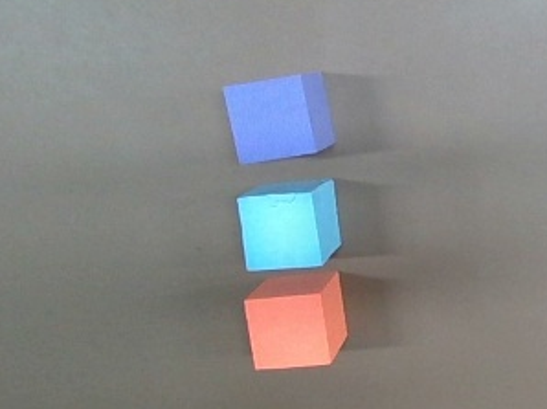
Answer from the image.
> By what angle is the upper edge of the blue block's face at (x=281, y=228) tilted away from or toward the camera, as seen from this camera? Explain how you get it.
Normal (right, down, forward): [-0.32, 0.20, -0.92]
Result: toward the camera by 14°
